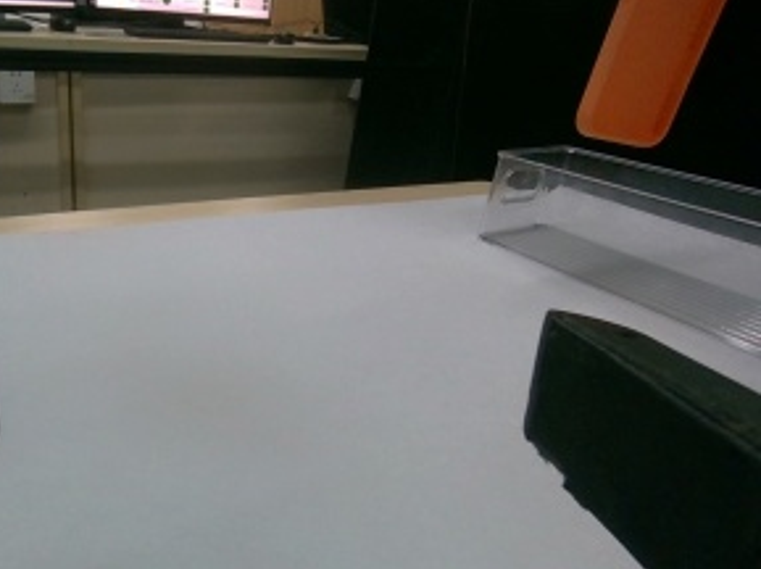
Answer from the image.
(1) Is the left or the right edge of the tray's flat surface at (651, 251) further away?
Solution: The left edge
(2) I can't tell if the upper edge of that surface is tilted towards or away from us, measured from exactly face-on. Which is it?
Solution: Towards us
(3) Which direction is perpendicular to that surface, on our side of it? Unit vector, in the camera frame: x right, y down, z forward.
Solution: [-0.63, 0.43, -0.65]
